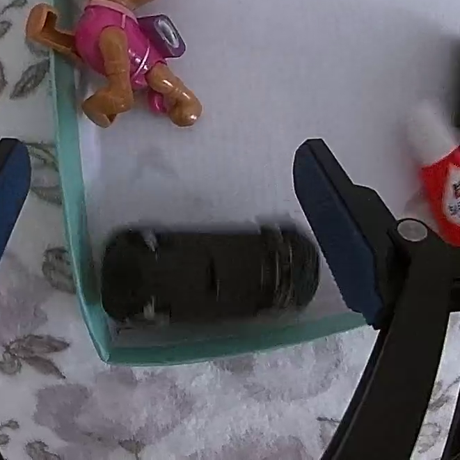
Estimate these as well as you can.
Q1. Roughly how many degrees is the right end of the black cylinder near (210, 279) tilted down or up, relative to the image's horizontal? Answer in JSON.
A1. {"direction": "up", "degrees": 7}

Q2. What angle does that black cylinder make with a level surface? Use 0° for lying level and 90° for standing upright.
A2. 5 degrees

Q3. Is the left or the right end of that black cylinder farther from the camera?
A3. the right end

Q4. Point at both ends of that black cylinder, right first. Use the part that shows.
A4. (320, 260) and (100, 287)

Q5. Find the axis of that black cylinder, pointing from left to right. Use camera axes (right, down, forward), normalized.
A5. [0.97, -0.11, 0.21]

